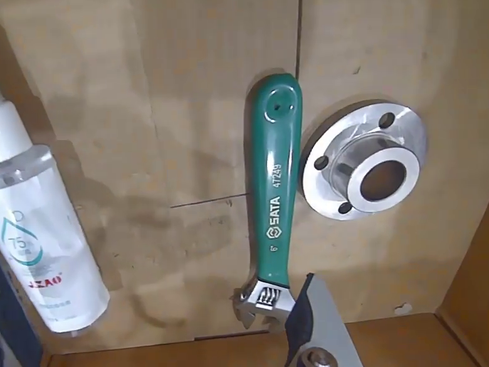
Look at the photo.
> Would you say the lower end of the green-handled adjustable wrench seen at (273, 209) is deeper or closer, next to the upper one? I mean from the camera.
deeper
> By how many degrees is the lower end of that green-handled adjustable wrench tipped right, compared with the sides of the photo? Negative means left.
-3
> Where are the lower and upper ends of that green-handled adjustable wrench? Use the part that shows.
(265, 330) and (279, 74)
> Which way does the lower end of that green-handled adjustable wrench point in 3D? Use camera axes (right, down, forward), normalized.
[0.03, 0.92, 0.40]
